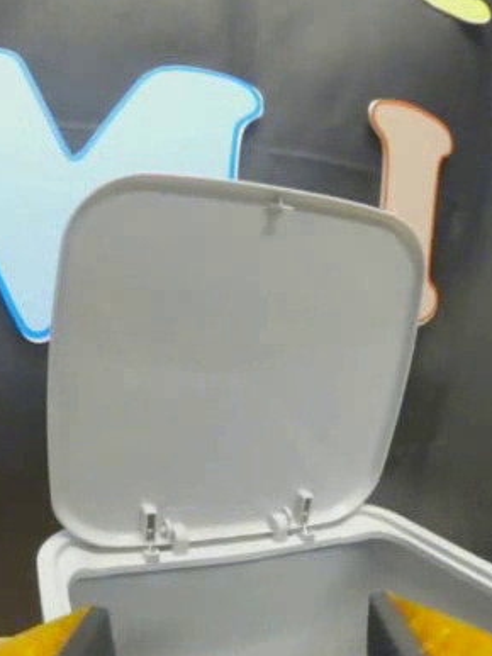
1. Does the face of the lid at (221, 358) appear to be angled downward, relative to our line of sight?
yes
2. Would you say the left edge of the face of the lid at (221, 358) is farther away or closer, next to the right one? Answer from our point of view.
closer
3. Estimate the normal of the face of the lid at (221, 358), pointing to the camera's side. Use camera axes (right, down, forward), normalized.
(0.40, 0.13, -0.91)
